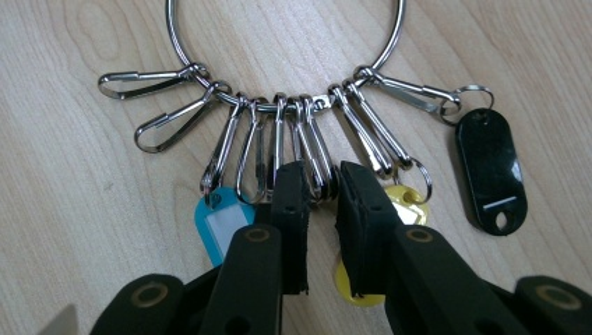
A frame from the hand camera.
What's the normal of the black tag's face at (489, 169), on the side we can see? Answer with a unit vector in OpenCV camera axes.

(0.04, 0.01, -1.00)

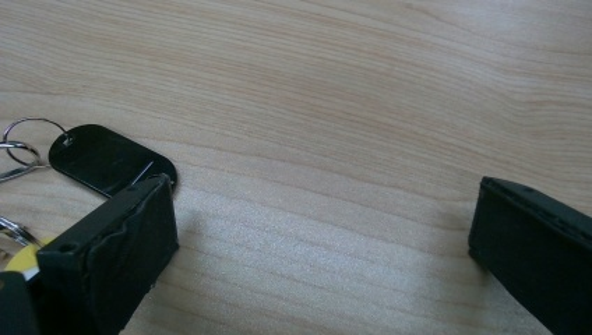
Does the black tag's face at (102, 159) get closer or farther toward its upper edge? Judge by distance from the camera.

Farther

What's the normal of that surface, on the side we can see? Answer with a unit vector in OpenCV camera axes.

(0.03, -0.49, -0.87)

